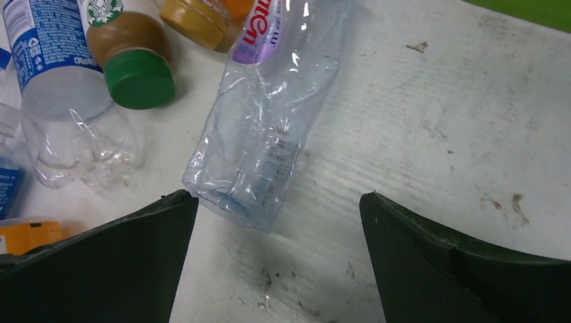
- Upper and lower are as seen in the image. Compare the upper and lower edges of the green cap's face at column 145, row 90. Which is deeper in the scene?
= Lower
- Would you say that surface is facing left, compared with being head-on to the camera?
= No
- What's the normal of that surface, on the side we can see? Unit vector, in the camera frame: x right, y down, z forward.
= [0.38, 0.85, -0.37]
